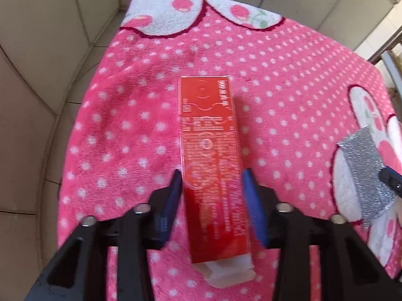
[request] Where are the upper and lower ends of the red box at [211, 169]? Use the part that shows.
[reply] [202, 75] and [221, 261]
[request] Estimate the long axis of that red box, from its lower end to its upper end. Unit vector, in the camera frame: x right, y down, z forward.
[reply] x=-0.08, y=-0.97, z=0.25
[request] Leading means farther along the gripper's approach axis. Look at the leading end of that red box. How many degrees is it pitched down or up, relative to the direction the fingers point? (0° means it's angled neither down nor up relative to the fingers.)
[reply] 54° up
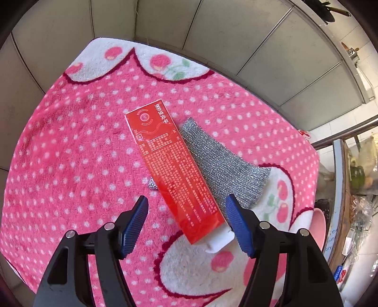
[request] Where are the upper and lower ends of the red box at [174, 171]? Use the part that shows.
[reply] [144, 105] and [207, 236]
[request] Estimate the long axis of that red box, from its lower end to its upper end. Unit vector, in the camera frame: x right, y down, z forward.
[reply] x=-0.44, y=-0.89, z=0.13
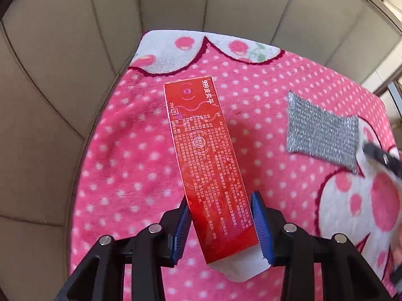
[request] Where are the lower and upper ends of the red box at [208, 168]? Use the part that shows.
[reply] [234, 257] and [187, 78]
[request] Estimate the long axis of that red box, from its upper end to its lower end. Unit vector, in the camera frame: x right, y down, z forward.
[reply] x=0.24, y=0.95, z=-0.22
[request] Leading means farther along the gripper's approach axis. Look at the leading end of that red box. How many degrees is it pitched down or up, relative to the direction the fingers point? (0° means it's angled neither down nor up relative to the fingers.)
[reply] 64° up
